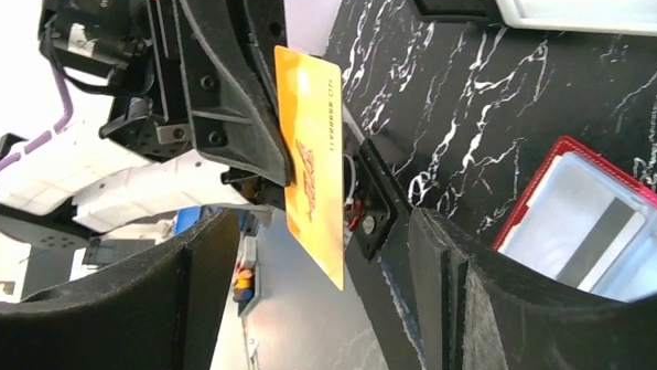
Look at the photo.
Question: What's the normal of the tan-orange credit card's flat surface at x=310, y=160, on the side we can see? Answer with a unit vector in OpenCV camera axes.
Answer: (-0.89, 0.21, -0.41)

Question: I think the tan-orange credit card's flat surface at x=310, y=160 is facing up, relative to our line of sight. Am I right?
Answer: no

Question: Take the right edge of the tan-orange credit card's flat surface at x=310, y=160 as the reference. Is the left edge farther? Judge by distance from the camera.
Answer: yes

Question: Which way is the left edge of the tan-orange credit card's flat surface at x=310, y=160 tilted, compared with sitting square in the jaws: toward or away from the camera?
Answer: away

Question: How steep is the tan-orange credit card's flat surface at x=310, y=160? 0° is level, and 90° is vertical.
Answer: 20°

